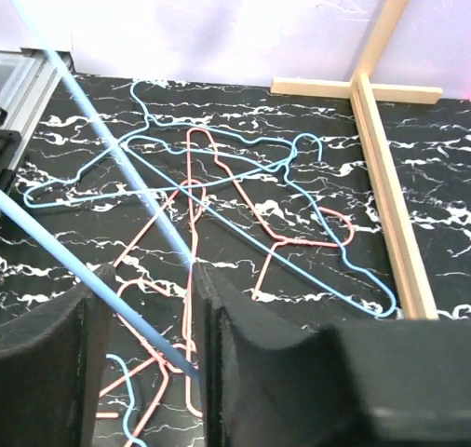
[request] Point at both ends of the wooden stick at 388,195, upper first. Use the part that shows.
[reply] 356,76 and 421,320
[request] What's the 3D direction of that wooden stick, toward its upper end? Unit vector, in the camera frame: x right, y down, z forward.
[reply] x=0.01, y=-0.84, z=0.54
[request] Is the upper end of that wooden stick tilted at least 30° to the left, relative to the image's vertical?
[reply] no
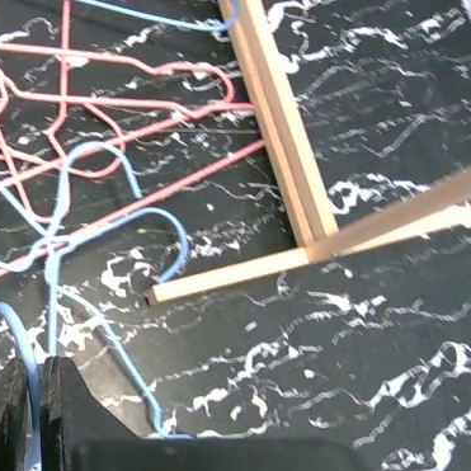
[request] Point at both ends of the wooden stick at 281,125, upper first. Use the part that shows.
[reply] 238,1 and 320,240
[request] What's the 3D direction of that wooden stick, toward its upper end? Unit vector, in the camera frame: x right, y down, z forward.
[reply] x=-0.30, y=-0.94, z=0.17
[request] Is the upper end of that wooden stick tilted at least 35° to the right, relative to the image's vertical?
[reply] no
